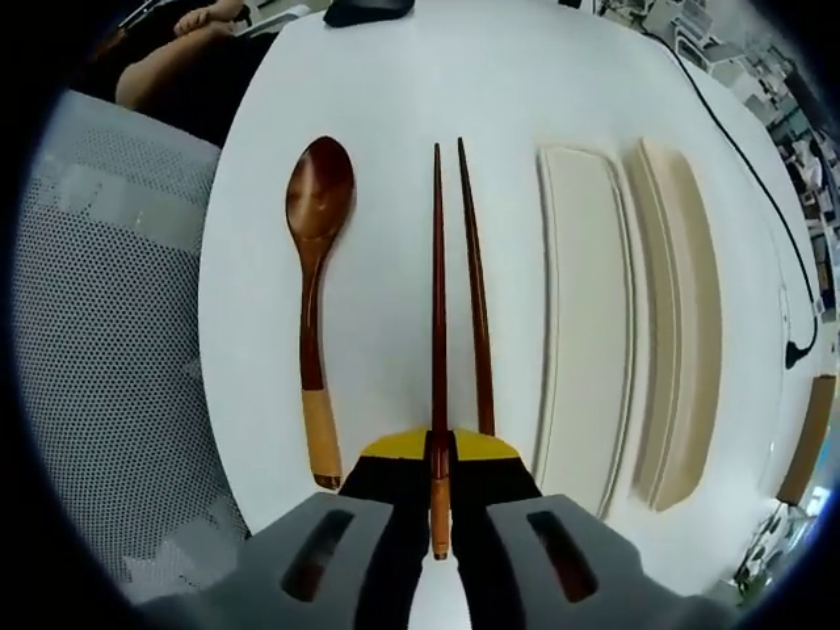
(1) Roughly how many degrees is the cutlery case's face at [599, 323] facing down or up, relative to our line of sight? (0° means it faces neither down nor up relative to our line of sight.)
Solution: up by 4°
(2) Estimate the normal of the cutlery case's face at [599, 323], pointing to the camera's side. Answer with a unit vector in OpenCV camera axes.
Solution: (-0.08, -0.08, -0.99)
